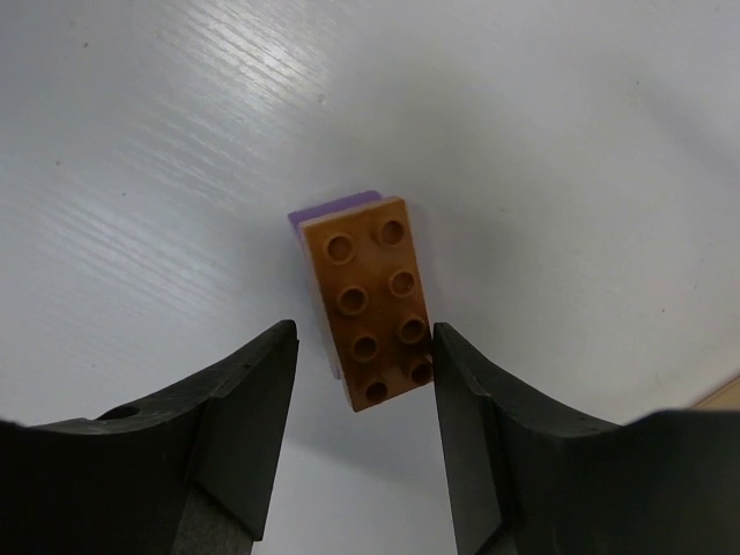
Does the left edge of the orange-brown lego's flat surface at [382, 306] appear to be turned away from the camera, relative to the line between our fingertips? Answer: No.
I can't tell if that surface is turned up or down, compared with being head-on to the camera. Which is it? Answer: Down.
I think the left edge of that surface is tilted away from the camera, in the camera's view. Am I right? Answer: No.
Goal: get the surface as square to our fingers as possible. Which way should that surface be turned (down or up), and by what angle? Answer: Turn it 34° down.
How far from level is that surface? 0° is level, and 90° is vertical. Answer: 10°.
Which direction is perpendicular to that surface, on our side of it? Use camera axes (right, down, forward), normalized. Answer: [0.23, 0.27, -0.94]
